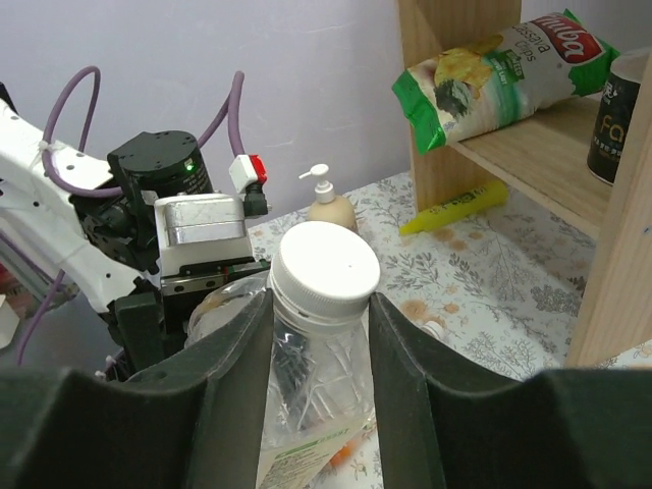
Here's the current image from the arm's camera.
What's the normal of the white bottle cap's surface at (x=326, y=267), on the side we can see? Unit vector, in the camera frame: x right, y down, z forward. x=0.21, y=-0.70, z=-0.68
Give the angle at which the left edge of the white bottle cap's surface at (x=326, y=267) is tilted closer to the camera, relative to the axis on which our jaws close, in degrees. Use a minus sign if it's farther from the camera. 13
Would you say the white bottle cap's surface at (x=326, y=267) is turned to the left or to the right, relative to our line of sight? Right.
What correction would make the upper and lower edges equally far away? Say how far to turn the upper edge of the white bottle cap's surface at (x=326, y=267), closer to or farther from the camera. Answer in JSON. {"turn": "closer", "degrees": 43}
